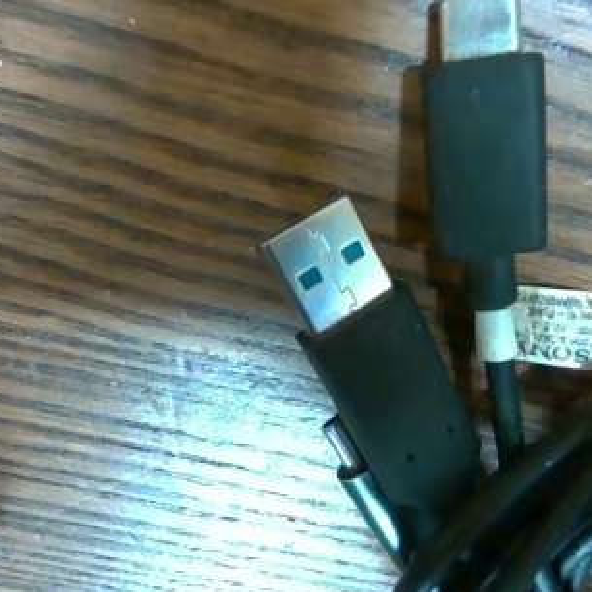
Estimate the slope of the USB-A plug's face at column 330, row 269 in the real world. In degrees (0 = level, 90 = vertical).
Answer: 19 degrees.
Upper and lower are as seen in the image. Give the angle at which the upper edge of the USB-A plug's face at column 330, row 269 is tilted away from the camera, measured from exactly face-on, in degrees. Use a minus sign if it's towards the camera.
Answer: -2
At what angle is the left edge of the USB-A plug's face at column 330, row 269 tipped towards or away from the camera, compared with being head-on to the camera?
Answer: Towards by 3 degrees.
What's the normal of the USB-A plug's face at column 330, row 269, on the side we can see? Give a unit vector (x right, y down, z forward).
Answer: (0.00, 0.08, -1.00)
